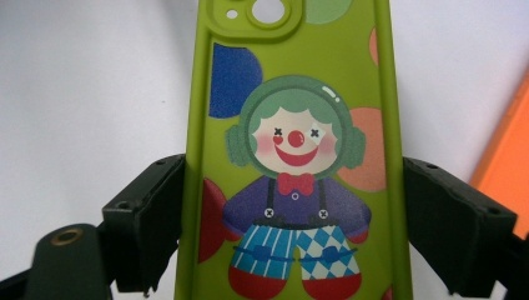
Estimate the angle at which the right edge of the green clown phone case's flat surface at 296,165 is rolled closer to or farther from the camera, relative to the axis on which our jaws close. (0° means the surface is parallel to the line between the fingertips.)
1 deg closer
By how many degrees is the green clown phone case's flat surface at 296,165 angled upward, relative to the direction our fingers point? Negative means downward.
31
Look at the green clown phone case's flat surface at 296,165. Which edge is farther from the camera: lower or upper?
Upper
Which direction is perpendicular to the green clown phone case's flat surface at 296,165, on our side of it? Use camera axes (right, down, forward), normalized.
x=-0.01, y=-0.22, z=-0.98
